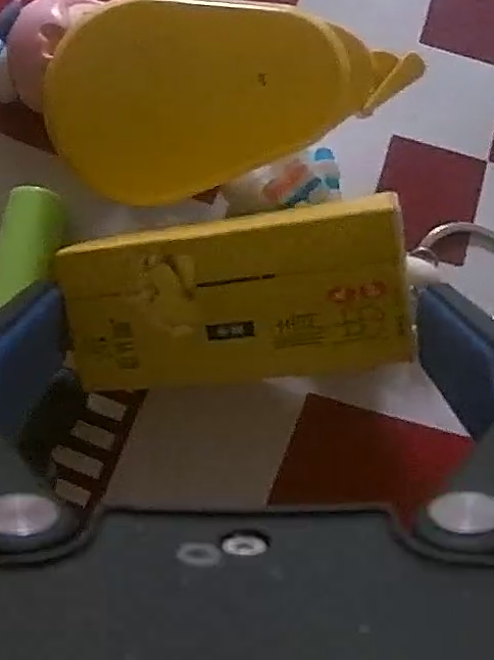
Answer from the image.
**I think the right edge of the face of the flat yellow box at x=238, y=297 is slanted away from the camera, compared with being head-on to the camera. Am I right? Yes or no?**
No.

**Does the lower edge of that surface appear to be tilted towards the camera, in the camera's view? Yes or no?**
No.

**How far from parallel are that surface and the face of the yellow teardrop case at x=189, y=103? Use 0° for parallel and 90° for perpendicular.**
13 degrees.

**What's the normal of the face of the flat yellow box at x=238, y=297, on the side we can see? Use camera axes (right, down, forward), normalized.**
(-0.18, 0.38, -0.91)

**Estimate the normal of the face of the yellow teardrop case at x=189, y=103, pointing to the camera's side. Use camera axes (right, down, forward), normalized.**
(0.02, 0.28, -0.96)

